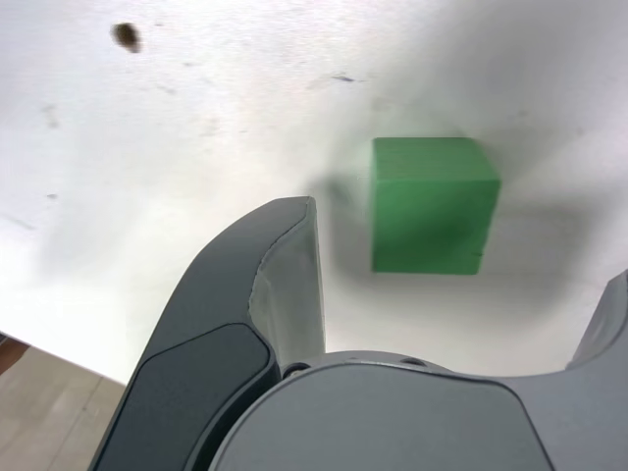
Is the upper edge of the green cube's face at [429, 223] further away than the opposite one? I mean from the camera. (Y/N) N
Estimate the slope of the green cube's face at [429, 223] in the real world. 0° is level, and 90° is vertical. 3°.
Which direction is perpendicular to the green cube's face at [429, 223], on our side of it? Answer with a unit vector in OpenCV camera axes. [-0.11, 0.53, -0.84]
